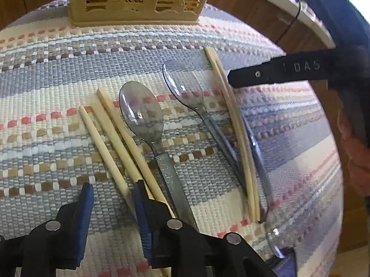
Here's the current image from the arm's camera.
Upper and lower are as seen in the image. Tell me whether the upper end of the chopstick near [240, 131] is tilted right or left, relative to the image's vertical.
left
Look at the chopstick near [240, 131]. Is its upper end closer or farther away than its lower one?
farther away
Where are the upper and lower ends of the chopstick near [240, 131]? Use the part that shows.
[207, 45] and [255, 222]
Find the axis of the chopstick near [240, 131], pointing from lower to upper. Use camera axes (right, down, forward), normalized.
x=-0.14, y=-0.90, z=0.40
